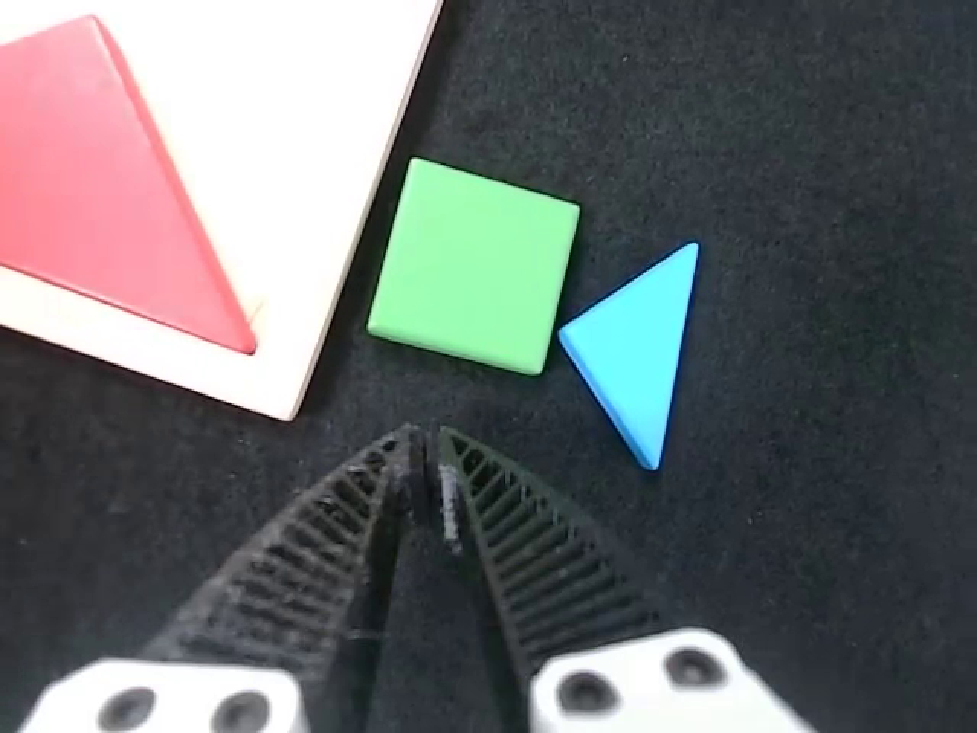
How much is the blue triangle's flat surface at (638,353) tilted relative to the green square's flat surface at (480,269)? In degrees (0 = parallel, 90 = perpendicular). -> 1°
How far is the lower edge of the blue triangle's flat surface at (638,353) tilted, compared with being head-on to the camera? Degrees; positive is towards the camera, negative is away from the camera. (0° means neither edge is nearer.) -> 3
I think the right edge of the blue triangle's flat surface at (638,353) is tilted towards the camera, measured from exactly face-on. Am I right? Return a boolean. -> False
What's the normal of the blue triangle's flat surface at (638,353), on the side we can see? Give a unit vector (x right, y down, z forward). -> [0.11, -0.03, -0.99]
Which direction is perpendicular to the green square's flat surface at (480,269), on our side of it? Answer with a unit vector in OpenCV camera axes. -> [0.13, -0.03, -0.99]
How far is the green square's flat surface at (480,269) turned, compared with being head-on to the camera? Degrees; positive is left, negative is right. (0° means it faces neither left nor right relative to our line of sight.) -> -7
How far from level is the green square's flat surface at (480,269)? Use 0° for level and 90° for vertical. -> 1°
